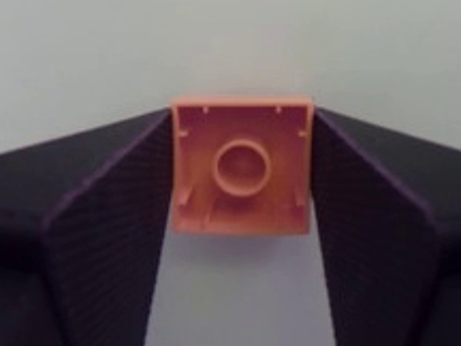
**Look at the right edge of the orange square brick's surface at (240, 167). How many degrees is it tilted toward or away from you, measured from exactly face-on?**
5° toward me

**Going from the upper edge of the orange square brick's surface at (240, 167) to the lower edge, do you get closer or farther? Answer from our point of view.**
Farther

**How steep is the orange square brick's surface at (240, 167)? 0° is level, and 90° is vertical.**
6°

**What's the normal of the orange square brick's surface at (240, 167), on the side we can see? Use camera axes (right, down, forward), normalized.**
(-0.09, 0.35, -0.93)

